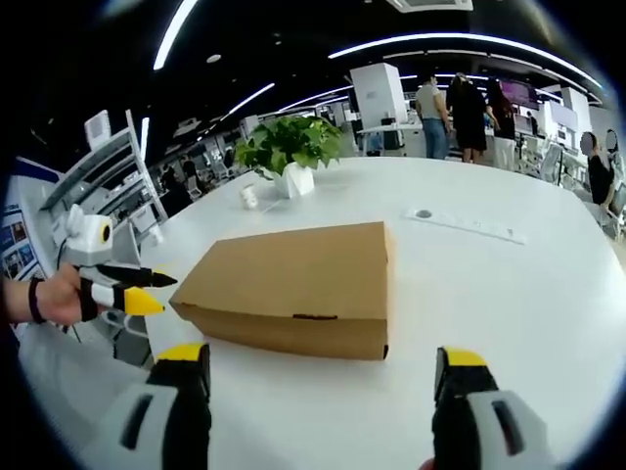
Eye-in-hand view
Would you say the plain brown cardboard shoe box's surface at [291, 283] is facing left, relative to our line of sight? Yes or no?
yes

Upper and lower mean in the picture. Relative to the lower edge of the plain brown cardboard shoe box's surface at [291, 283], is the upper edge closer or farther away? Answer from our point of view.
farther away

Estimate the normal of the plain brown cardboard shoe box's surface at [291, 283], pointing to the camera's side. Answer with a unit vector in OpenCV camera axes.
[-0.26, -0.83, -0.49]

